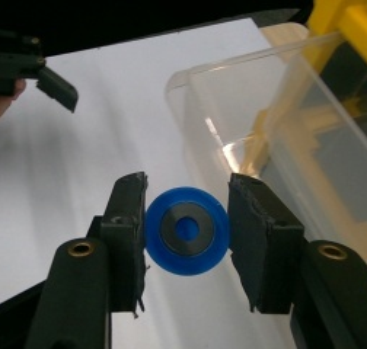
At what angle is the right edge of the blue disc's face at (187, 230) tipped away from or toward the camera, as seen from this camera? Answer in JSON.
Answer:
{"direction": "away", "degrees": 1}
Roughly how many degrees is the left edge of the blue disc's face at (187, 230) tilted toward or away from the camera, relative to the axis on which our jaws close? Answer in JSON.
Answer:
{"direction": "away", "degrees": 5}
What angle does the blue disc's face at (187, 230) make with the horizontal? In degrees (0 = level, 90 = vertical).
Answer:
19 deg
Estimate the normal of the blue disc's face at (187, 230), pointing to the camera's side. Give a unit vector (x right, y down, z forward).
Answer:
x=0.00, y=-0.19, z=-0.98
